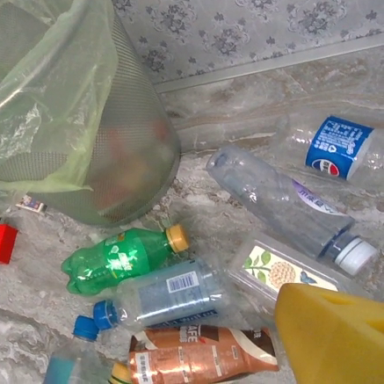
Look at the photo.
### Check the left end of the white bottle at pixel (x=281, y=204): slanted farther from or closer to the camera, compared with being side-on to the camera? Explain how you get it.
Ends: left (x=214, y=153); right (x=363, y=266)
Axis, right to left (right, down, forward): (-0.64, -0.60, 0.48)
Result: Farther from the camera.

